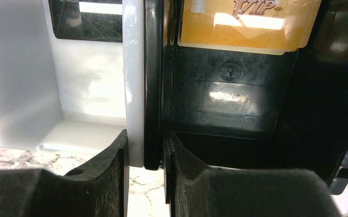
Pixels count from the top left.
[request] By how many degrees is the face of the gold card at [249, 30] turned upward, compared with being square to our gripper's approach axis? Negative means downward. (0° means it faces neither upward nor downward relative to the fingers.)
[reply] 26
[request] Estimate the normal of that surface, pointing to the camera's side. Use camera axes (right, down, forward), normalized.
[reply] [-0.04, 0.40, -0.92]
